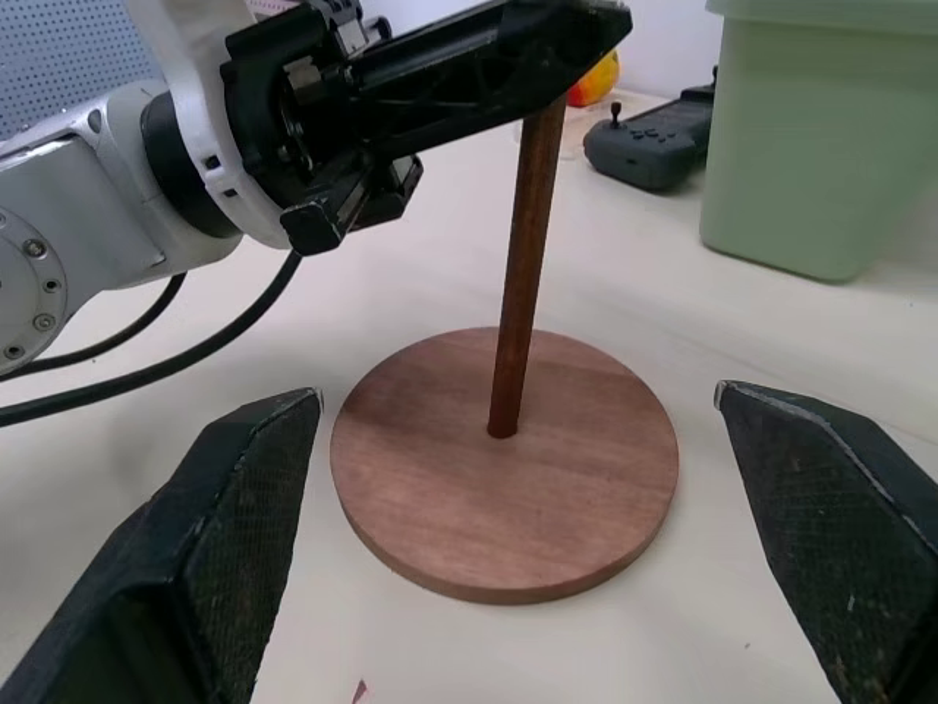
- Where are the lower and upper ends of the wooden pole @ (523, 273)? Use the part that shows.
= (501, 438) and (547, 95)
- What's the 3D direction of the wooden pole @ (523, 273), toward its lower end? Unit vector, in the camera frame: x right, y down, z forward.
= x=-0.04, y=0.71, z=0.70
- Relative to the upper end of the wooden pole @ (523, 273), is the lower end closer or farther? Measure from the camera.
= Farther.
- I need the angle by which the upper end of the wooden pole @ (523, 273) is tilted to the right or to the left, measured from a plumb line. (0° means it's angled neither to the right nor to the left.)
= Right by 3 deg.
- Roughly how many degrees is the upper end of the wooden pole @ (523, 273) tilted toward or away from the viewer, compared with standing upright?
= Toward by 4 deg.
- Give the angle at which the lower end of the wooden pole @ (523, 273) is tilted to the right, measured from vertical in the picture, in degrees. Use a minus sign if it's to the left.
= -8
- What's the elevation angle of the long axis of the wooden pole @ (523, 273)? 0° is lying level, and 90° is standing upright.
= 85 deg.
